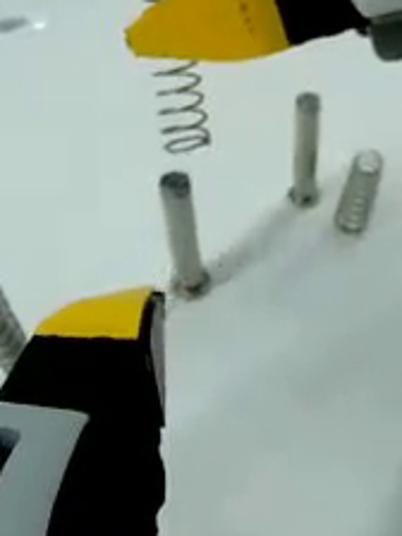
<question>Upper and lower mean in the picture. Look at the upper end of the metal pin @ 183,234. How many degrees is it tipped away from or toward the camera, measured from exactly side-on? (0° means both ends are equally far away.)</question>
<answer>46 degrees toward</answer>
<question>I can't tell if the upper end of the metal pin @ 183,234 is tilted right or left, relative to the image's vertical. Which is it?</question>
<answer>Left</answer>
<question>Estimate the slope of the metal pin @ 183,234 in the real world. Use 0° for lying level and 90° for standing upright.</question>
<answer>90 degrees</answer>
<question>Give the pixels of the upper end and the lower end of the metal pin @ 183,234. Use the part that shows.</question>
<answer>173,172 and 193,296</answer>
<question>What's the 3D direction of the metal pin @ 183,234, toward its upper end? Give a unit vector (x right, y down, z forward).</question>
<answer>x=-0.09, y=-0.65, z=-0.75</answer>
